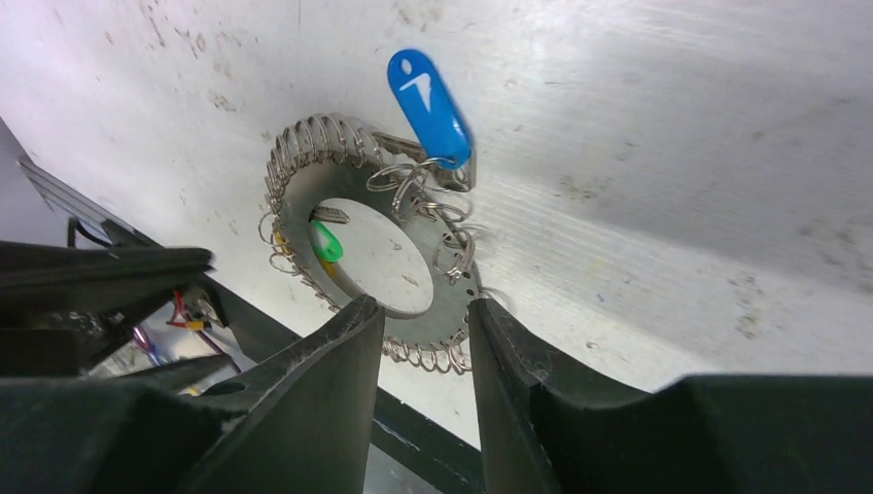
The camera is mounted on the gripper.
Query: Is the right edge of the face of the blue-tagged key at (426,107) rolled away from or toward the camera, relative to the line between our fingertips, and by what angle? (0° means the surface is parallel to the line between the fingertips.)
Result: toward by 33 degrees
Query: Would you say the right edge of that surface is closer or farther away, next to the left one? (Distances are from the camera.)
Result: closer
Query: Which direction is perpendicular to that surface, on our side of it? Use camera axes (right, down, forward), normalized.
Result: [-0.54, 0.50, -0.68]
